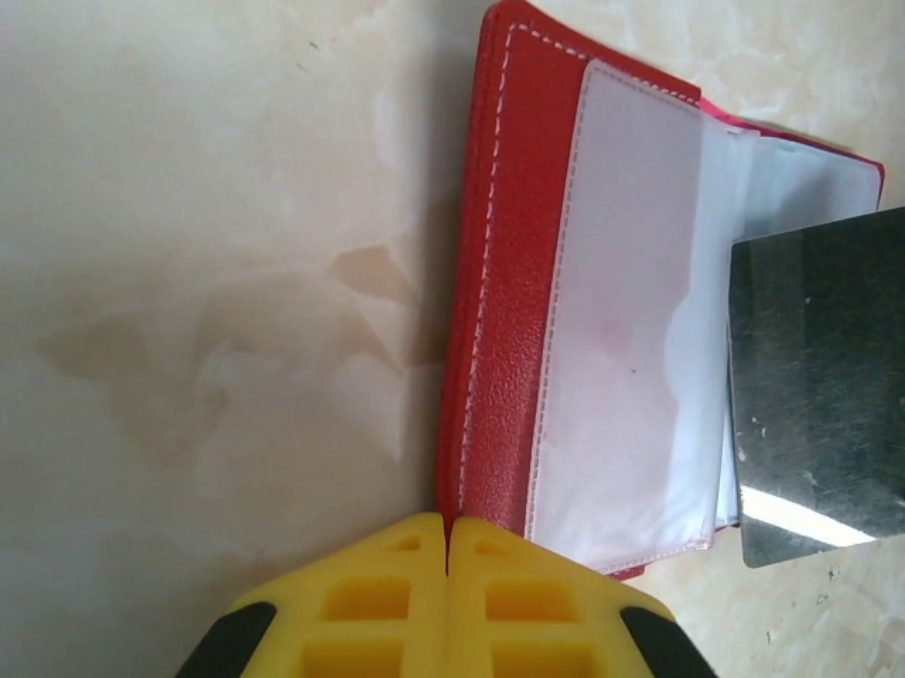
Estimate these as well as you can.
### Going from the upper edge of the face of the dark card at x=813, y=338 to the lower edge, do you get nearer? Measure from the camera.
no

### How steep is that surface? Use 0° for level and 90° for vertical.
50°

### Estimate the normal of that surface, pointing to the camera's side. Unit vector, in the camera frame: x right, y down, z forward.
[-0.25, 0.18, -0.95]

